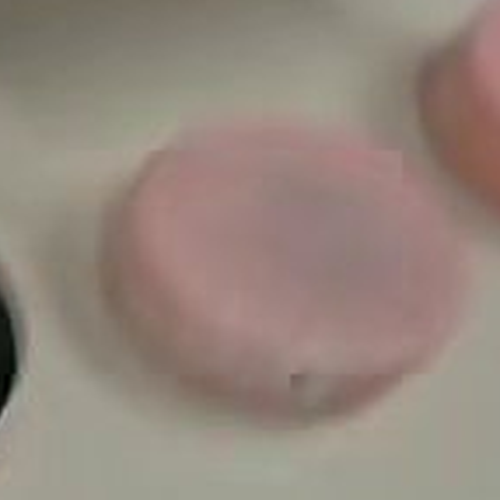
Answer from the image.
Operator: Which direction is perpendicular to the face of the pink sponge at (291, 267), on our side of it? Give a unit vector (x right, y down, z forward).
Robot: (0.39, -0.55, -0.73)
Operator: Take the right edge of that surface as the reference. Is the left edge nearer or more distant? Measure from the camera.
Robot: nearer
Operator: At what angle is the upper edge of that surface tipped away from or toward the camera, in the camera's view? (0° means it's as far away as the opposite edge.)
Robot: away by 37°
